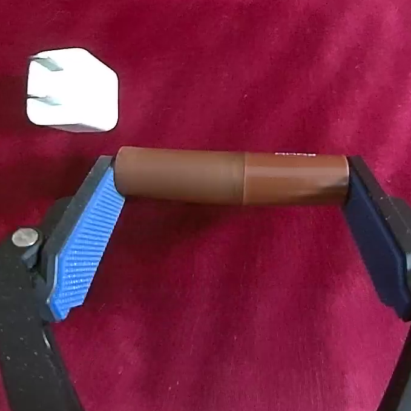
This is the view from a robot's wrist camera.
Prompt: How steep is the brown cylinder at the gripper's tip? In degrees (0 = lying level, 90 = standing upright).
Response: 2°

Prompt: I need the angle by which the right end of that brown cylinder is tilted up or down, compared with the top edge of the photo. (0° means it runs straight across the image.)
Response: down by 3°

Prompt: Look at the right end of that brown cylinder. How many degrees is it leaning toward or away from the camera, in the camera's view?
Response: toward by 3°

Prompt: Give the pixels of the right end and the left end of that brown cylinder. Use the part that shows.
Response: (348,181) and (112,169)

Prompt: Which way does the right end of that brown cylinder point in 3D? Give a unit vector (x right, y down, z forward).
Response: (0.99, 0.07, -0.11)

